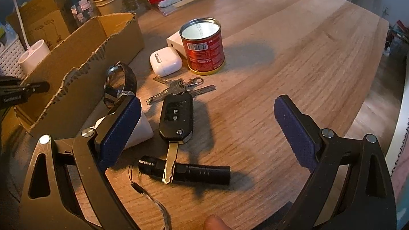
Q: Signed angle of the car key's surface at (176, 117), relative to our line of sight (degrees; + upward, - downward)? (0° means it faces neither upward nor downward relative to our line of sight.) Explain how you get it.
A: Normal (right, down, forward): [-0.13, -0.61, -0.78]
Result: 39
